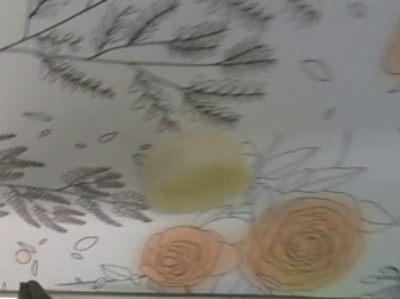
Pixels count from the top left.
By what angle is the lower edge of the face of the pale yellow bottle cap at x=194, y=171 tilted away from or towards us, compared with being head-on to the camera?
23 degrees away from us

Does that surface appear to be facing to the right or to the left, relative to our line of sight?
to the right

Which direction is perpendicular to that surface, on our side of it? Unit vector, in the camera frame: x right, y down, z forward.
(0.24, 0.34, -0.91)

